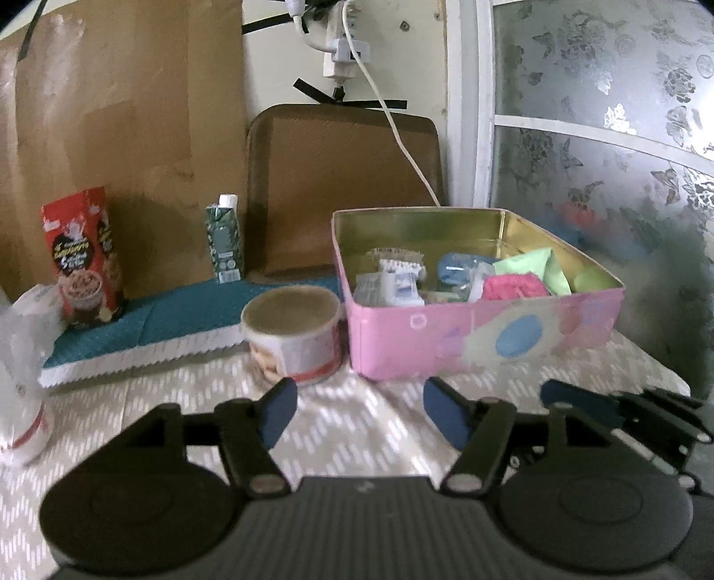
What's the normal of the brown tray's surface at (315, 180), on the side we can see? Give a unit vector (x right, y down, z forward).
(0.34, 0.35, -0.87)
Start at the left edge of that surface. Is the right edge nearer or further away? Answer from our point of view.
Further away.
